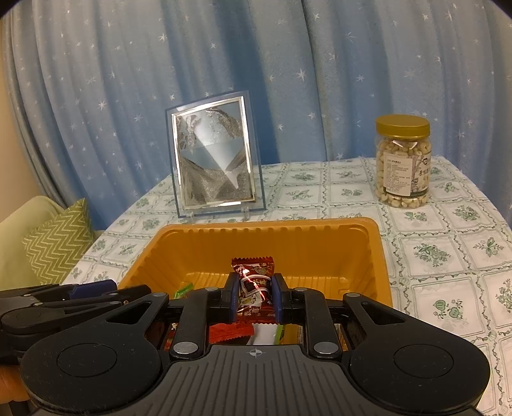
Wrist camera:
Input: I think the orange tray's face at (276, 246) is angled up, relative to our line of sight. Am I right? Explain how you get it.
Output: Normal (right, down, forward): (-0.28, 0.35, -0.89)
Result: No
